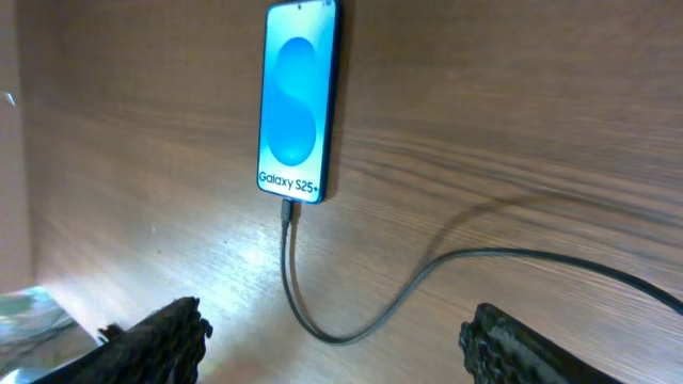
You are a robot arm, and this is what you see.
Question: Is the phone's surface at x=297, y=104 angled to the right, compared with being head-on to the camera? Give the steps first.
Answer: Normal (right, down, forward): x=-0.55, y=0.11, z=-0.83
Result: no

